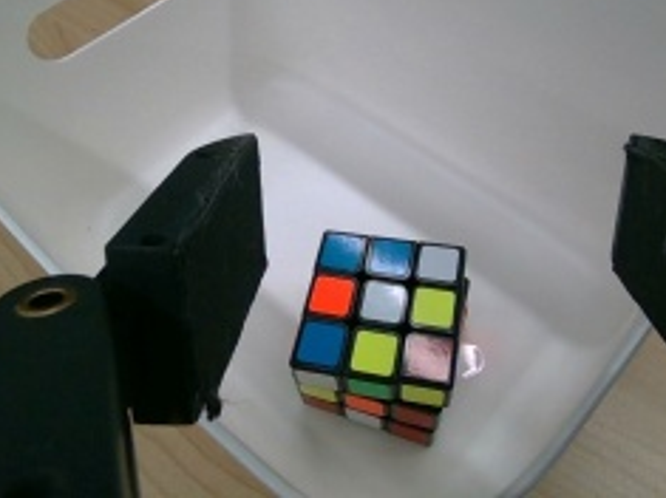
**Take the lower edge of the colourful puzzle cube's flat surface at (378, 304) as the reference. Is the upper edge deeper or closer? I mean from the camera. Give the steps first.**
Normal (right, down, forward): x=-0.06, y=-0.49, z=-0.87
Result: Deeper.

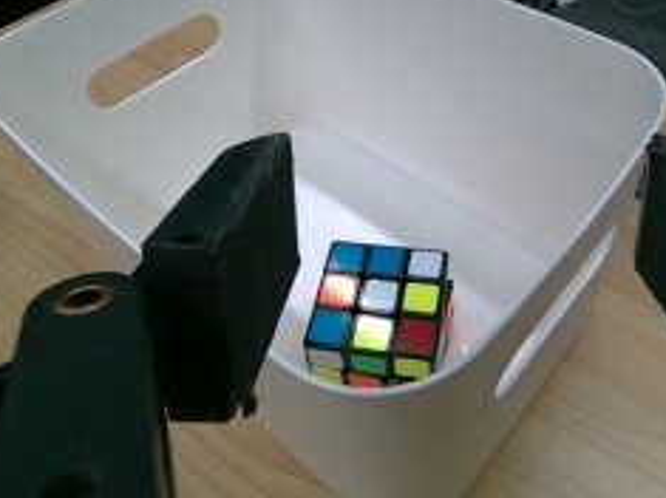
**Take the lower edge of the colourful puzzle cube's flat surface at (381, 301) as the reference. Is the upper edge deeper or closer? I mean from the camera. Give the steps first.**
Normal (right, down, forward): x=-0.09, y=-0.58, z=-0.81
Result: Deeper.

